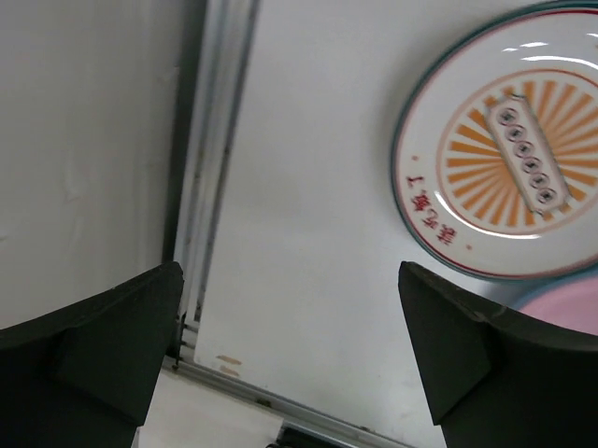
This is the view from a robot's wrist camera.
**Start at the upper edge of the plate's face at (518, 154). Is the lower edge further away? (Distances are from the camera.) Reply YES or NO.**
YES

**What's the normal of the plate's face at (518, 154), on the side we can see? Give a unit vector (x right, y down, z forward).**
(-0.22, 0.38, -0.90)

